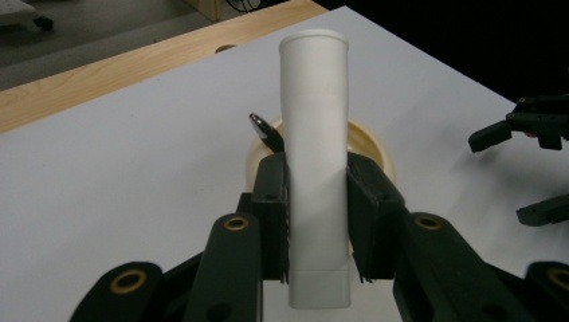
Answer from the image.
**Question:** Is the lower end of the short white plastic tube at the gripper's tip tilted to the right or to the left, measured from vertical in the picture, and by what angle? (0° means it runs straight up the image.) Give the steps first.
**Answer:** Ends: lower [320, 308]; upper [313, 29]
Result: Right by 1 degree

